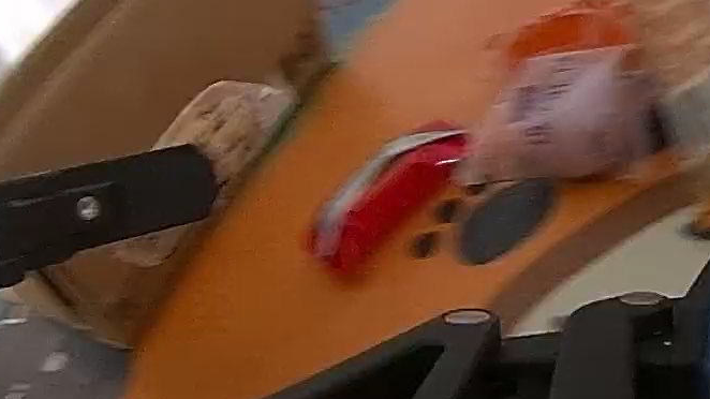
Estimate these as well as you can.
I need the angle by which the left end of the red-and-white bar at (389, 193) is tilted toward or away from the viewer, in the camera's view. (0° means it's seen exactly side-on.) toward by 4°
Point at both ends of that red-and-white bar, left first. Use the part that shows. (317, 259) and (463, 128)
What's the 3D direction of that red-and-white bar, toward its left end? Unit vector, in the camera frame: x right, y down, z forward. [-0.76, 0.65, -0.03]
